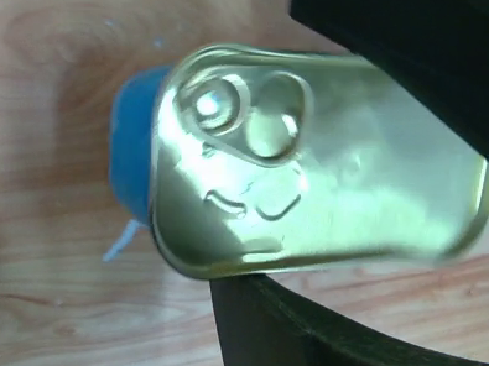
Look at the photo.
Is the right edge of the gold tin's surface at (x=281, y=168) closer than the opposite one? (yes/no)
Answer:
no
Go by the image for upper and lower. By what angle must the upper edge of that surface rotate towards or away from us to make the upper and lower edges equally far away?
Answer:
turn it away from us by 7 degrees
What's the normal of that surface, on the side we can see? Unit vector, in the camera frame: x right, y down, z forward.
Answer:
x=0.45, y=0.13, z=-0.88
